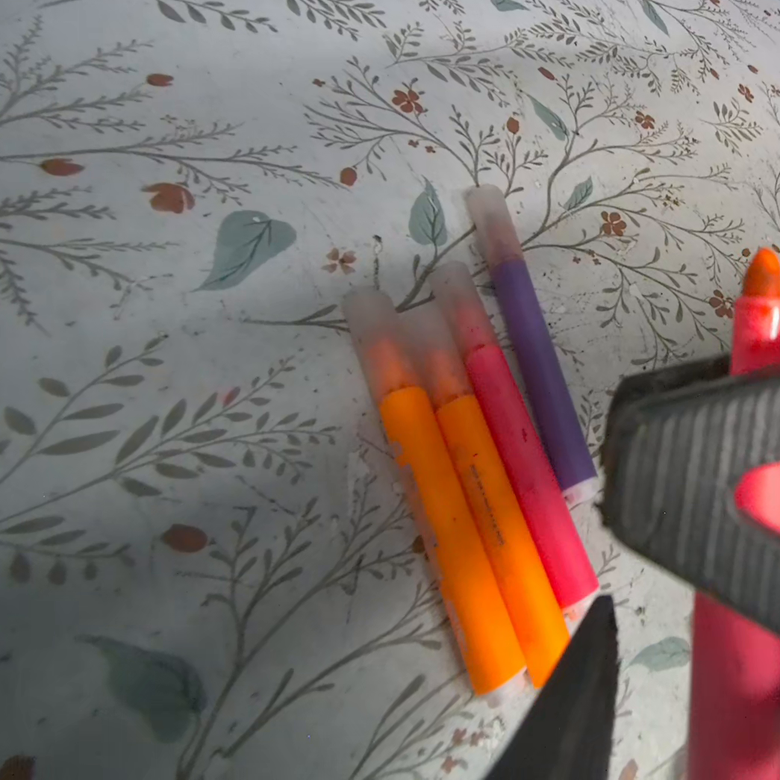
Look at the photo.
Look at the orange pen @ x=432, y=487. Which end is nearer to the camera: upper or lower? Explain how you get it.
Ends: lower x=504, y=697; upper x=365, y=288
Axis, upper to lower (right, down, forward): x=0.30, y=0.90, z=-0.31
Result: lower
